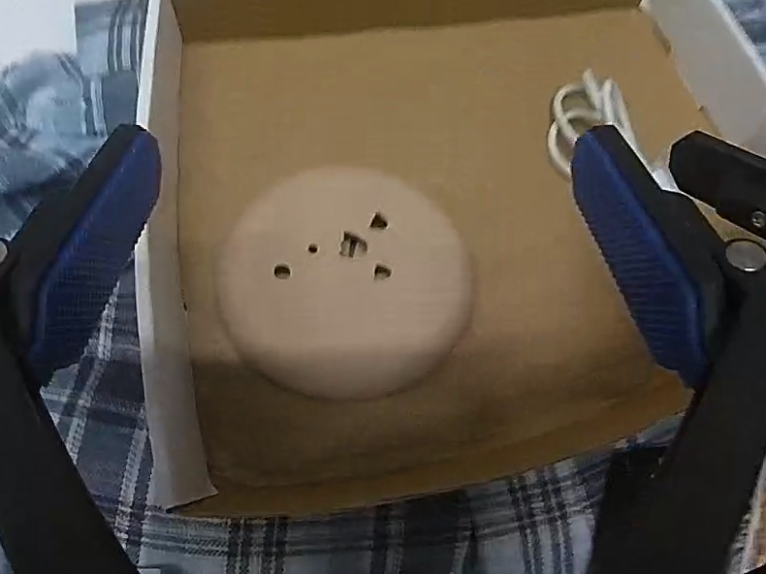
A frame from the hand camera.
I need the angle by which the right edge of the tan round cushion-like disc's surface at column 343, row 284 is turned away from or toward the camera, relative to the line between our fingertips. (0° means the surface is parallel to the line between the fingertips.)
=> away from the camera by 5°
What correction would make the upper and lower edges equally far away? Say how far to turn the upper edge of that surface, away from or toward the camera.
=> turn it toward the camera by 14°
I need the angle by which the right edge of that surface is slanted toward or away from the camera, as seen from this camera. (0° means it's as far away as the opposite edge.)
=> away from the camera by 4°
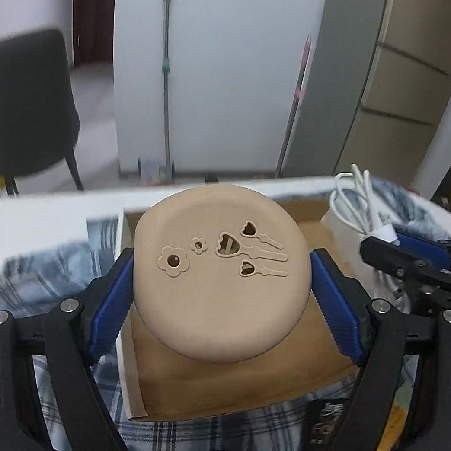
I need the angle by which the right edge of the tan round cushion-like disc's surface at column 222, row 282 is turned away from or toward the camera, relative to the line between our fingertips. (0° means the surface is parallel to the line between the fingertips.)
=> away from the camera by 1°
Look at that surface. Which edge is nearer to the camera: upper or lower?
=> the lower edge
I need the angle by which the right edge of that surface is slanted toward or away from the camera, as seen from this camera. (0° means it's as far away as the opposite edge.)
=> away from the camera by 1°
